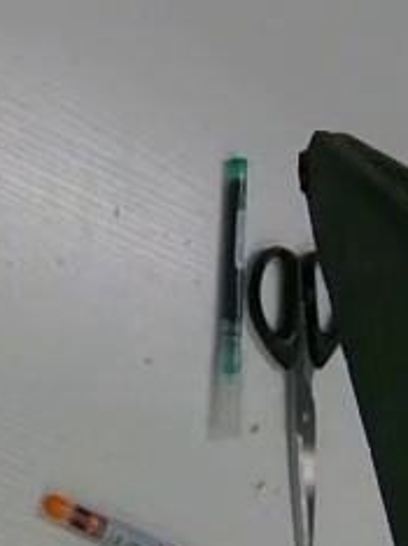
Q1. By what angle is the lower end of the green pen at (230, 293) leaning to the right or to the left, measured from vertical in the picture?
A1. Left by 3 degrees

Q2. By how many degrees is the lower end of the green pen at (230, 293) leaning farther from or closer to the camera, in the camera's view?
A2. Closer by 4 degrees

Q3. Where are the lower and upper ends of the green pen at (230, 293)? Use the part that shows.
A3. (224, 439) and (236, 157)

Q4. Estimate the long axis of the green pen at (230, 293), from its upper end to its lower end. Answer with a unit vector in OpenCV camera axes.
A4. [-0.07, 0.99, -0.09]

